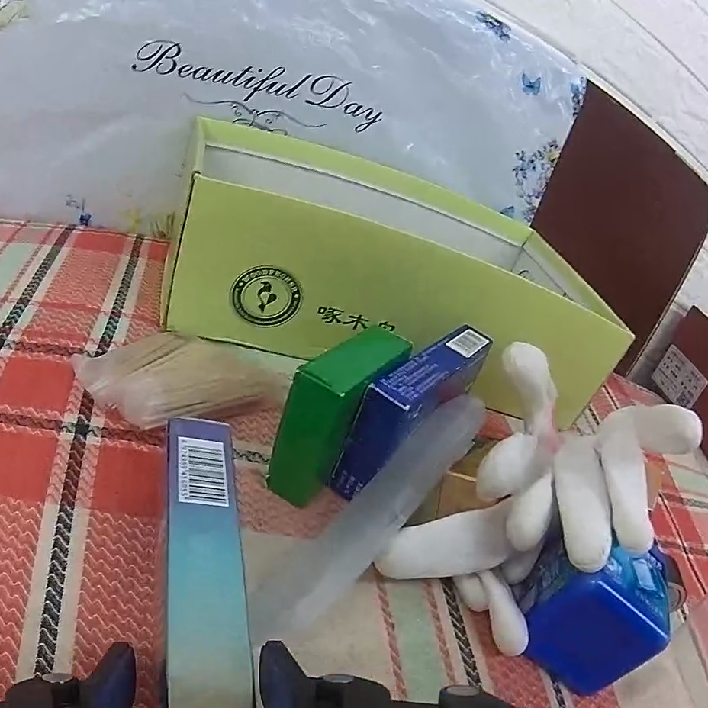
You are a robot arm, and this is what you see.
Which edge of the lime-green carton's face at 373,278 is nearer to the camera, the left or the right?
The left edge.
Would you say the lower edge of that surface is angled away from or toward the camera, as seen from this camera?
Away from the camera.
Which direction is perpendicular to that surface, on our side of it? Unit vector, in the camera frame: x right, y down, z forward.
[0.17, 0.58, -0.80]
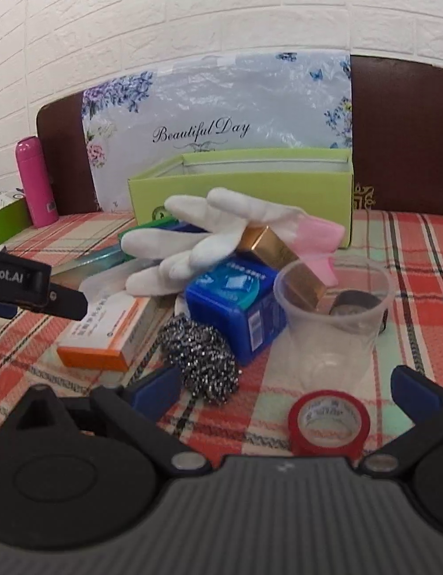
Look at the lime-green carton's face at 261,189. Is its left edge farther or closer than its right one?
Farther.
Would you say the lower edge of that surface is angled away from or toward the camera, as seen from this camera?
Away from the camera.
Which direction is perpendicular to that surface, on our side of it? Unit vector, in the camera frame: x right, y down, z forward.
[-0.33, 0.57, -0.75]
